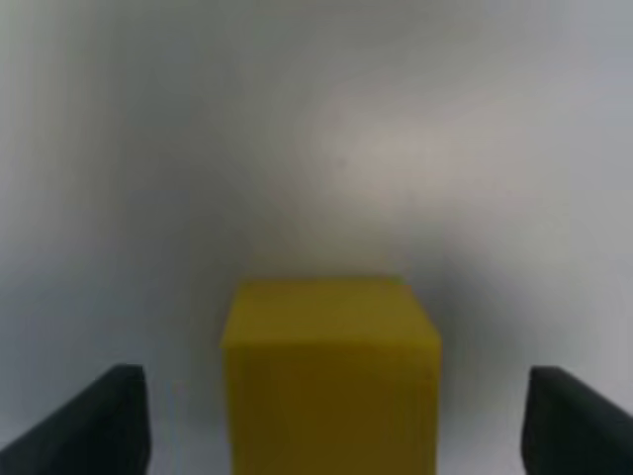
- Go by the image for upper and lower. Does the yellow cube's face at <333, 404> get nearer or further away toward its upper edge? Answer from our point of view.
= Nearer
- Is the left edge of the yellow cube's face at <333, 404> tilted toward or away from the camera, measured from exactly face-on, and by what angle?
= Toward by 3 deg
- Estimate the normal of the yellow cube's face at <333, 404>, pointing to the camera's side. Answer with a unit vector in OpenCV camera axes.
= [0.02, 0.26, -0.97]
